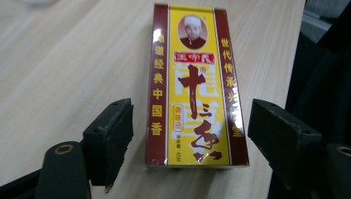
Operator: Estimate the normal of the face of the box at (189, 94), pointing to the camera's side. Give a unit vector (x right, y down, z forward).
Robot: [0.11, -0.37, -0.92]
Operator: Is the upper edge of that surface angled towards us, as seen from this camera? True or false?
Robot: False.
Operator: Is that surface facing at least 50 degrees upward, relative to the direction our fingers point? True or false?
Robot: False.
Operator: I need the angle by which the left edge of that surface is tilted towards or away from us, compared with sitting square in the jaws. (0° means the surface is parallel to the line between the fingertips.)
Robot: Towards by 6 degrees.
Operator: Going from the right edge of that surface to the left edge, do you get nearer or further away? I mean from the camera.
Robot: Nearer.
